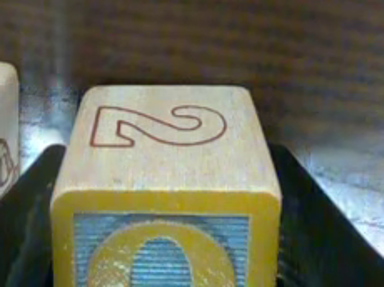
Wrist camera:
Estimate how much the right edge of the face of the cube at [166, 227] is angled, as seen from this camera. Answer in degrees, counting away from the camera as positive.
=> 3
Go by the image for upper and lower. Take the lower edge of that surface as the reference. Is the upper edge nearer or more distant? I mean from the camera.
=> Nearer
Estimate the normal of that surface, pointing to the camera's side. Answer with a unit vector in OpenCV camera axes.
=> x=0.09, y=0.41, z=-0.91
